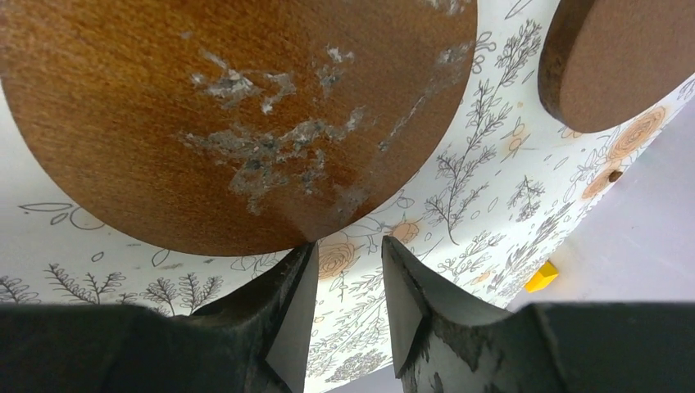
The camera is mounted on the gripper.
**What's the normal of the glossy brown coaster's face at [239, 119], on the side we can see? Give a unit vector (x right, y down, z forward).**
(0.41, 0.69, -0.59)

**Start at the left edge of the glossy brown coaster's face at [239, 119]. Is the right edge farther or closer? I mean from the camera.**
Farther.

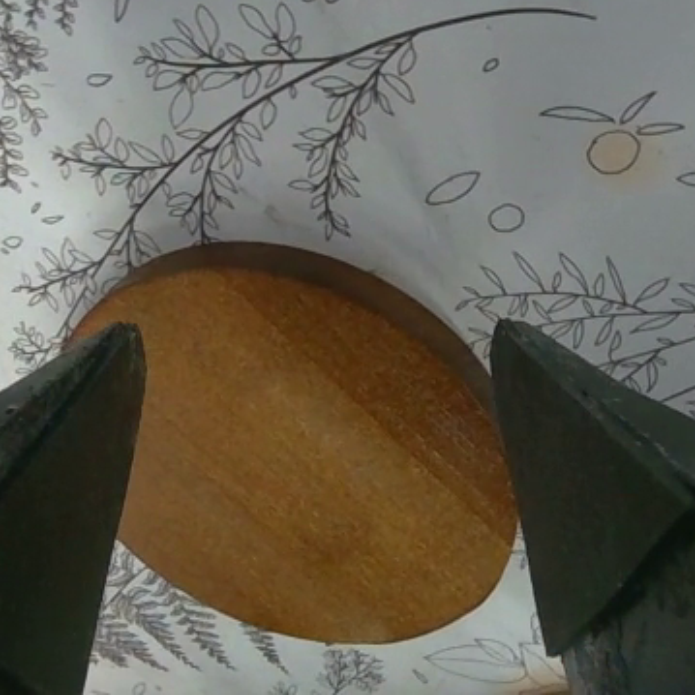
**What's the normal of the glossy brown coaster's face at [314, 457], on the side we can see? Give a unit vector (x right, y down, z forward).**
(-0.27, 0.58, -0.77)

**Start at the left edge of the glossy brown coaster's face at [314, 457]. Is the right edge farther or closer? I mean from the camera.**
Closer.

